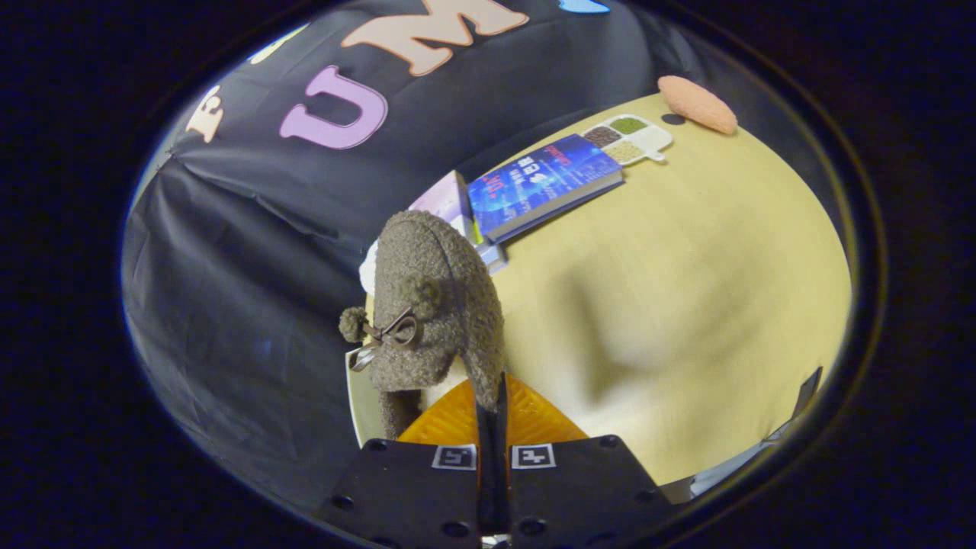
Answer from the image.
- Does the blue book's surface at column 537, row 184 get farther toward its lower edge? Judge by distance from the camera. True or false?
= false
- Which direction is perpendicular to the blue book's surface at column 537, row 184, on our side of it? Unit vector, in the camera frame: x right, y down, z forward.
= (-0.50, -0.42, -0.76)
